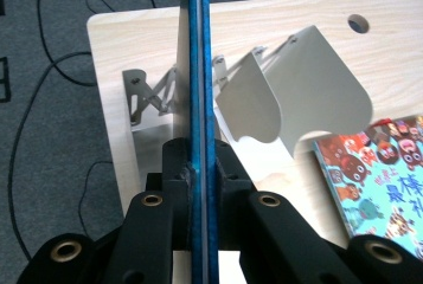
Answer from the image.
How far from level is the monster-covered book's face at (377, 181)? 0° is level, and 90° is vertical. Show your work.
Normal (right, down, forward): (0.30, -0.30, -0.91)
Up: (0.29, -0.28, -0.92)
Result: 2°
